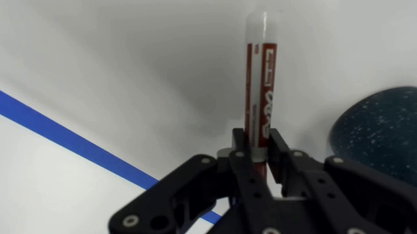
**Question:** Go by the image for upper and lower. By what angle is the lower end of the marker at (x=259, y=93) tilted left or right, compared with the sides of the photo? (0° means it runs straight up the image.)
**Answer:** Left by 3 deg.

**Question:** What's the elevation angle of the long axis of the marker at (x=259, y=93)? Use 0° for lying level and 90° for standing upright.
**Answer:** 29 deg.

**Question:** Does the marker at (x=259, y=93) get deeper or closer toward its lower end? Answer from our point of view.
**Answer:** Deeper.

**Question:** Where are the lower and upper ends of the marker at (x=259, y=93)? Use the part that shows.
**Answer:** (x=254, y=178) and (x=263, y=0)

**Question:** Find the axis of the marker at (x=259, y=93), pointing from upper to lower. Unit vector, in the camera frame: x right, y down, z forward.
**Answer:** x=0.01, y=0.97, z=0.26

